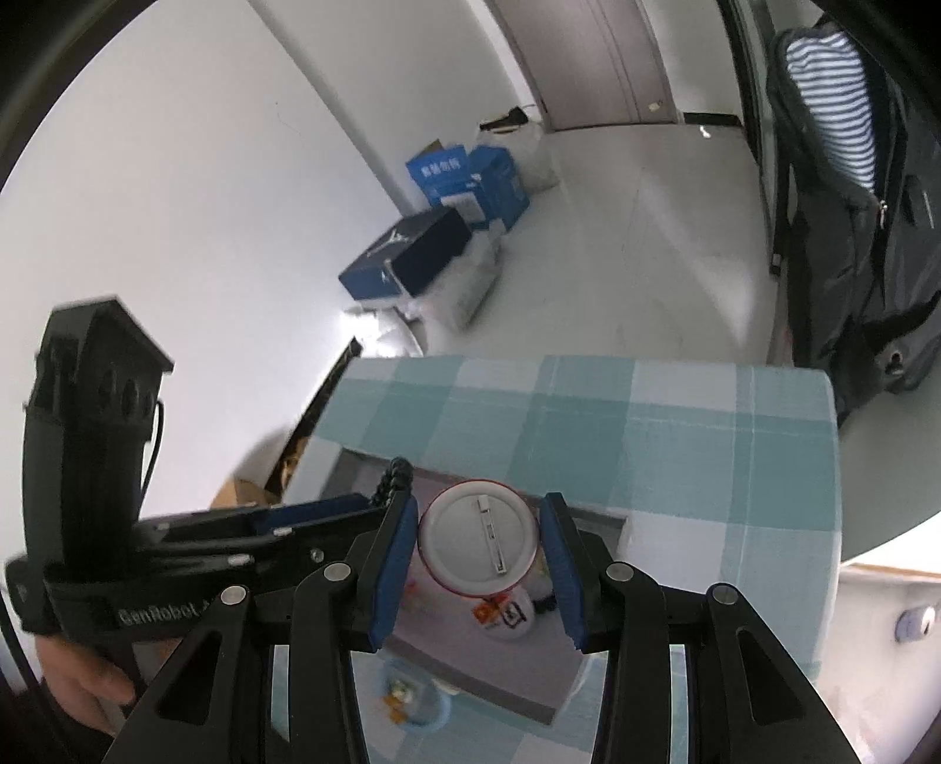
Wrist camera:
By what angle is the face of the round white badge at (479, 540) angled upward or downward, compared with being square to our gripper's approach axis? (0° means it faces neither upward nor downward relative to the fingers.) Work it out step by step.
Normal (right, down, forward): (0.00, -0.51, -0.86)
Fingers: (0.02, -0.19, 0.98)
Result: Up by 41°

